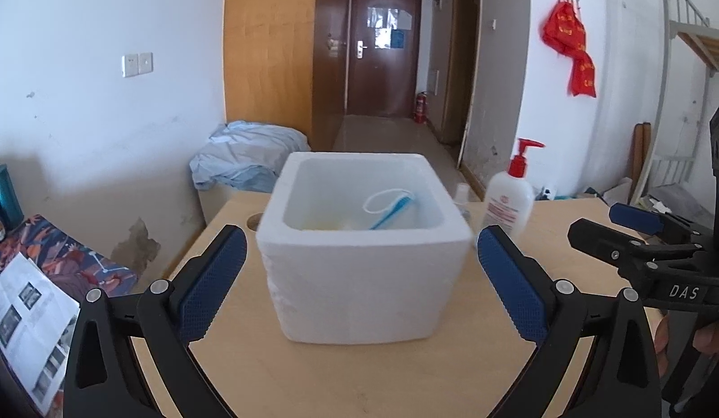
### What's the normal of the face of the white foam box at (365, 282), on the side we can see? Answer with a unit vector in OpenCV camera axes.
(0.05, 0.56, -0.83)

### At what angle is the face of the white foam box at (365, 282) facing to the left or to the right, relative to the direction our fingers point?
to the right by 3 degrees

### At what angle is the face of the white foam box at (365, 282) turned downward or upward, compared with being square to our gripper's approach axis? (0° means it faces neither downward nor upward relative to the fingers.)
downward by 6 degrees

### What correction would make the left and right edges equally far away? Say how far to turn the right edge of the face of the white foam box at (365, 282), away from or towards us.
turn it towards us by 6 degrees

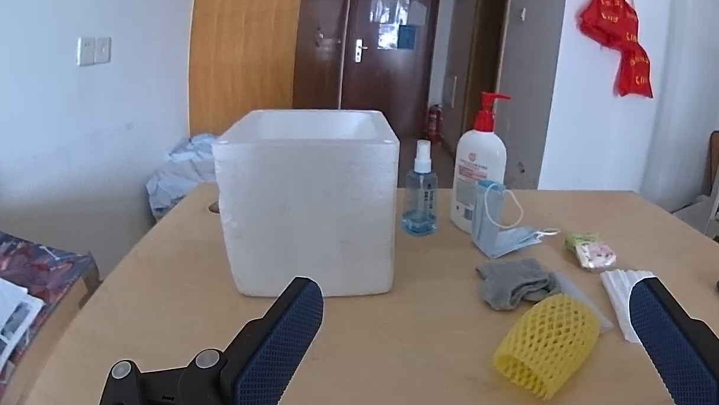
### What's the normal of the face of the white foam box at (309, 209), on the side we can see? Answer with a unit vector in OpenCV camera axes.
(0.06, 0.40, -0.92)

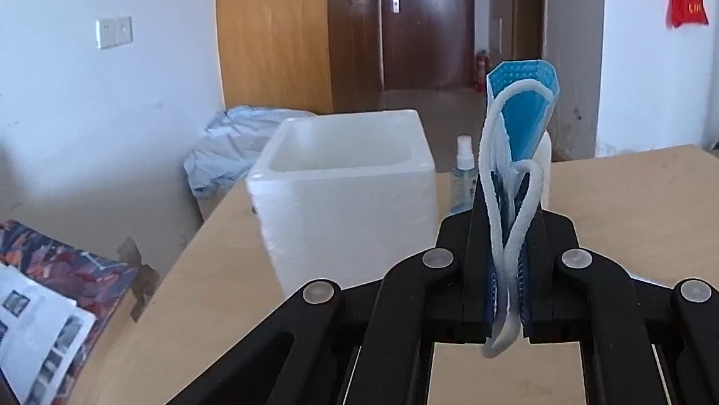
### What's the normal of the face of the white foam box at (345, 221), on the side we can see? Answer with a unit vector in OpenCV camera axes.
(-0.04, 0.50, -0.87)

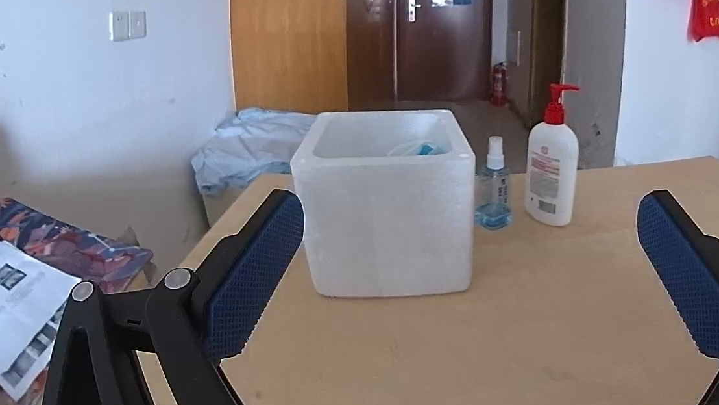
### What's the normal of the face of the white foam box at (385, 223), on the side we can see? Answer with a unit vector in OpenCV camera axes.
(-0.08, 0.47, -0.88)

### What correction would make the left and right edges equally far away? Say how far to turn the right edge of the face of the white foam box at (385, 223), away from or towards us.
turn it away from us by 1 degree

